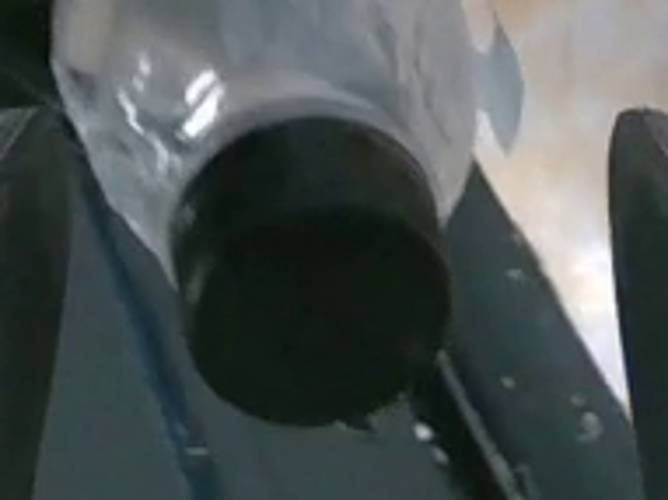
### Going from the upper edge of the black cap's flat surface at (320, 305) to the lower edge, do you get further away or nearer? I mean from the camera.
further away

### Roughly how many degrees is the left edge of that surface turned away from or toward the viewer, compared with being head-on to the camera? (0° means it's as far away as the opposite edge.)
toward by 5 degrees

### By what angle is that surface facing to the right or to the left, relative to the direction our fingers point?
right by 7 degrees

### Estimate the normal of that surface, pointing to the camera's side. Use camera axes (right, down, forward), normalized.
[0.08, 0.50, -0.86]

